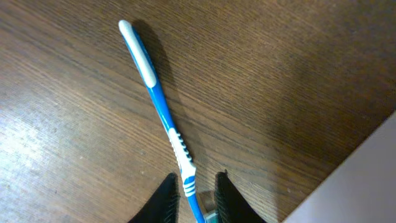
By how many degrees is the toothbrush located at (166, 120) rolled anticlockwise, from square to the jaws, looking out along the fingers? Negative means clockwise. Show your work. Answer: Ends: upper (127, 18); lower (206, 221)
Axis, lower to upper (right, down, forward): (-0.35, -0.93, -0.09)
Fingers: (0.01, -0.44, 0.90)
Result: 22
